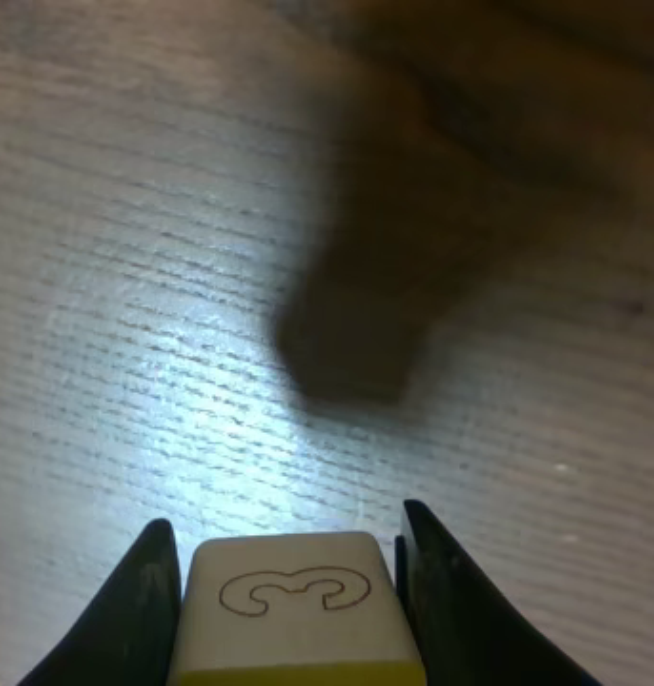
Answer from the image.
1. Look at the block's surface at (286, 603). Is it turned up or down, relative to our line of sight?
Up
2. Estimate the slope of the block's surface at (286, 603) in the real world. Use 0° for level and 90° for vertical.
89 deg
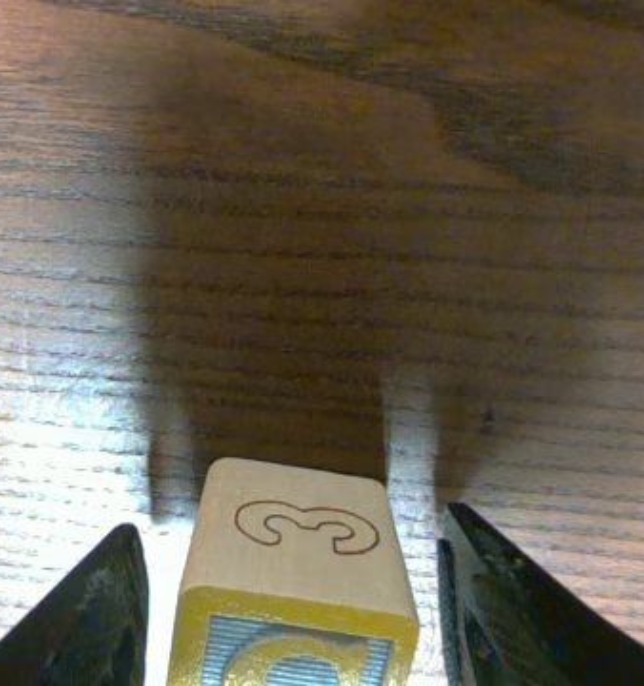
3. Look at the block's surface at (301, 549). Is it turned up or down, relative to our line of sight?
Up
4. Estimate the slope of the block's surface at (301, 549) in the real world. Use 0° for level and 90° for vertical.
86 deg
